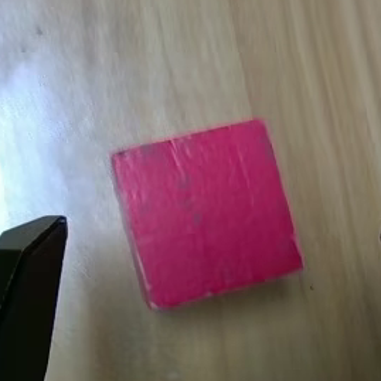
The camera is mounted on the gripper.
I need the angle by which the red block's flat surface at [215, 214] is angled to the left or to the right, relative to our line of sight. 8° to the right
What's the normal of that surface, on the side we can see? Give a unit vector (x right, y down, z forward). (0.10, -0.13, -0.99)
